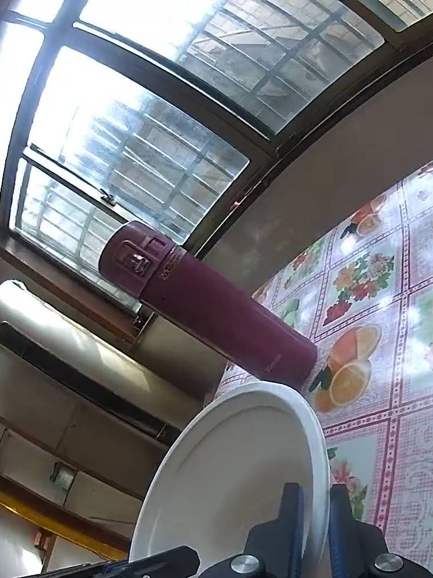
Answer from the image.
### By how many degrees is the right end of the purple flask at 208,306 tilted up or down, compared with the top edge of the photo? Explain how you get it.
Ends: right 308,377; left 109,238
Result: 35 degrees down

